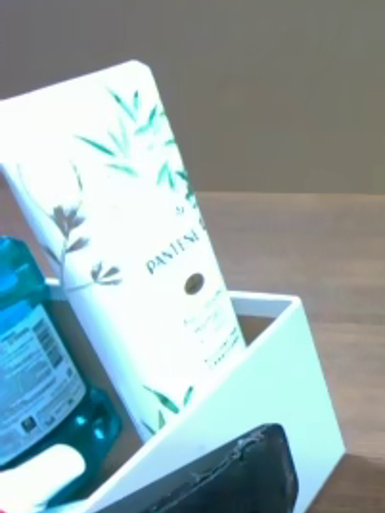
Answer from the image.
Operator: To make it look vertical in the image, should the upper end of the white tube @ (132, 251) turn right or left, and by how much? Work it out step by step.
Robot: Ends: upper (64, 67); lower (194, 419)
Result: turn it 20 degrees right
